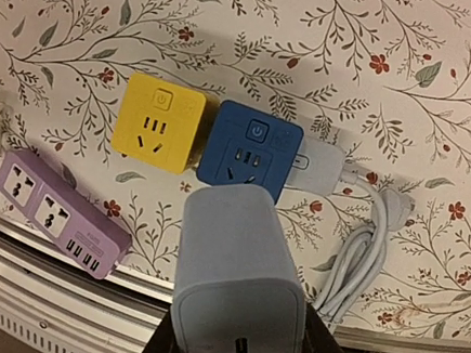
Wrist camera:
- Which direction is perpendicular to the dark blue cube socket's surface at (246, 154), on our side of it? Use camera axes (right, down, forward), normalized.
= x=-0.14, y=0.15, z=-0.98
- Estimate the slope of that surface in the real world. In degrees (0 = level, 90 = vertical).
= 1°.
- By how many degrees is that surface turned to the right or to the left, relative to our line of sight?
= To the left by 6°.
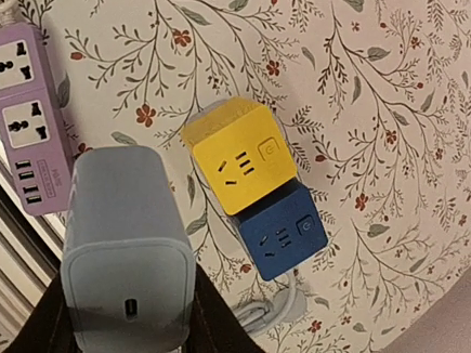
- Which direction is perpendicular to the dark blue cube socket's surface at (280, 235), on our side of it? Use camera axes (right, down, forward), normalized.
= x=0.27, y=0.27, z=-0.92
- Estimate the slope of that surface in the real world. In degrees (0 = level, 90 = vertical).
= 1°.
